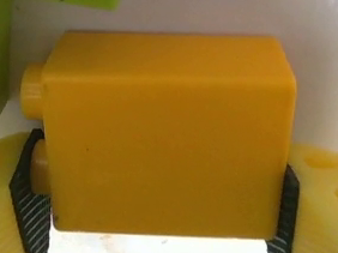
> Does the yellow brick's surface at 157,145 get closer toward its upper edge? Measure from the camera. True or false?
True.
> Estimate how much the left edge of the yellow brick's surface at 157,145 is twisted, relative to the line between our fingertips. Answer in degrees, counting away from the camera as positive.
2
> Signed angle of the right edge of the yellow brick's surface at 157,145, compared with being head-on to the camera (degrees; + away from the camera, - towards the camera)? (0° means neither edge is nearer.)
-2
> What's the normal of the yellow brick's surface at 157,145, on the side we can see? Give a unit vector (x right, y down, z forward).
(-0.01, 0.57, -0.82)
